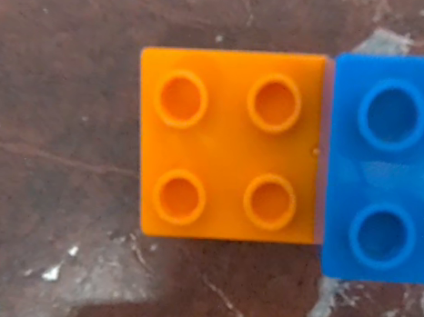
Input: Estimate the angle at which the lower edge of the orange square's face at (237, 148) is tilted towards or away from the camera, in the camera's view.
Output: 8 degrees away
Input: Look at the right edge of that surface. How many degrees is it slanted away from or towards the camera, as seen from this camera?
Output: 3 degrees towards
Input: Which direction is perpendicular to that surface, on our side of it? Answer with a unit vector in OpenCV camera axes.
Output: [-0.10, 0.15, -0.98]
